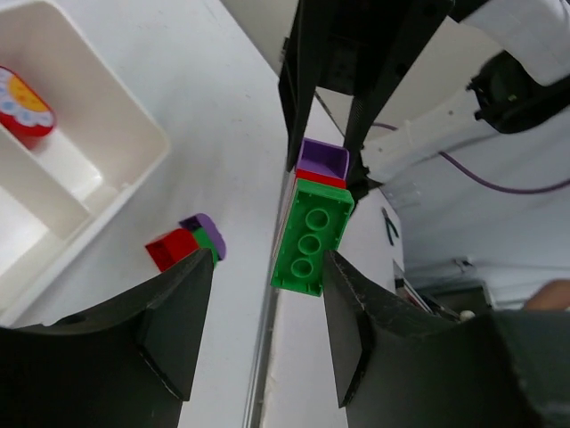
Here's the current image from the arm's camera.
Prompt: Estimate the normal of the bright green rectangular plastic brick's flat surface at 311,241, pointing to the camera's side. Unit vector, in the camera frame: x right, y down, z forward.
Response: [-0.06, 0.41, -0.91]

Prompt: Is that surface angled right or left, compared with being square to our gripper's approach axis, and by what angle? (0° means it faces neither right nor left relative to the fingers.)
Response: 4 deg left

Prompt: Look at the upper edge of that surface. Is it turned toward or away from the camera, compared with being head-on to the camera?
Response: toward the camera

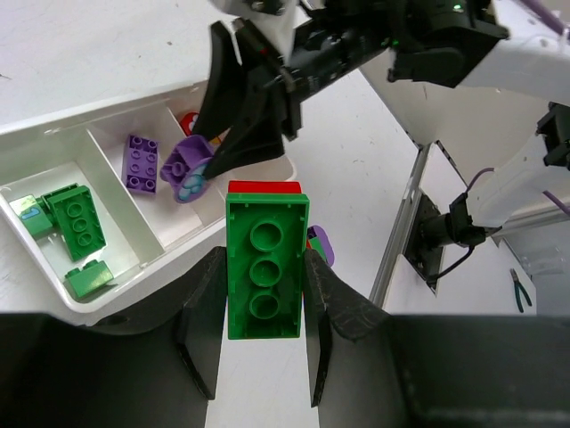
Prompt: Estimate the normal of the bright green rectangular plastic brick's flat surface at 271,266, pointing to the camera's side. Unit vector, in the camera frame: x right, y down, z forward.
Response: [0.09, 0.27, -0.96]

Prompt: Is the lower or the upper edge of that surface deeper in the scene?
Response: the lower edge

